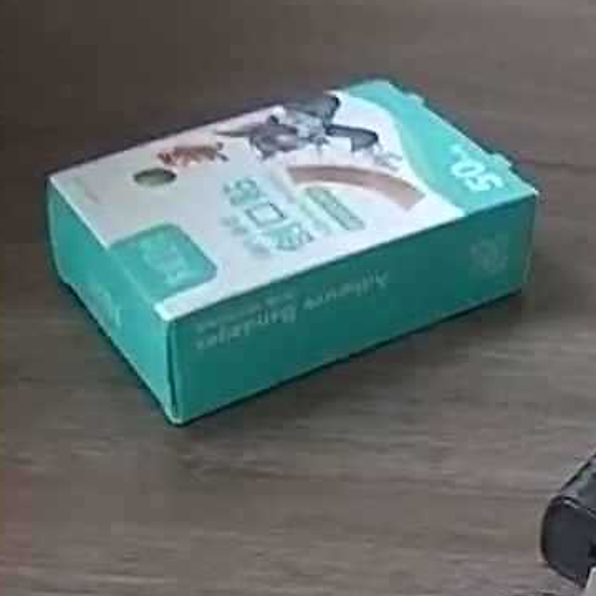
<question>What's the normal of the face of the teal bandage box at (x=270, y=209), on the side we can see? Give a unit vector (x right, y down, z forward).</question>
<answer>x=0.00, y=-0.79, z=-0.62</answer>
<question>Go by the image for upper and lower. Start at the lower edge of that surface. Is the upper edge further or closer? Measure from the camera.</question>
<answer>Further</answer>
